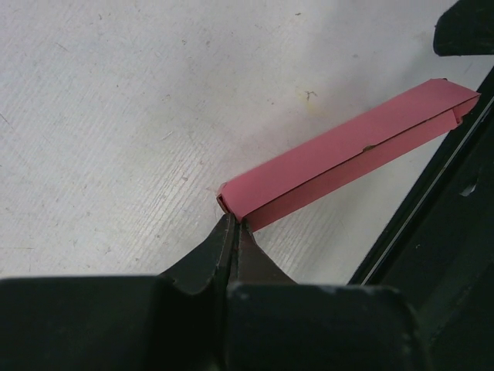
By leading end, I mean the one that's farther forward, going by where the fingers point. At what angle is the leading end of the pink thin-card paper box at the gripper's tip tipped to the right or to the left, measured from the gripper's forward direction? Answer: to the right by 65°
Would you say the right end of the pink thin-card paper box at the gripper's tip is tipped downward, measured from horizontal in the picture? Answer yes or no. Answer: no
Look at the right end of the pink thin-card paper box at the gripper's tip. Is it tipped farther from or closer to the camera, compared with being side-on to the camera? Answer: farther from the camera
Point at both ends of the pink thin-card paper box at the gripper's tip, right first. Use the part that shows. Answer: column 475, row 87 and column 225, row 215
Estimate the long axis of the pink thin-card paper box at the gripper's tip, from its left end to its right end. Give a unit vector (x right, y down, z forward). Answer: (0.89, -0.45, 0.11)
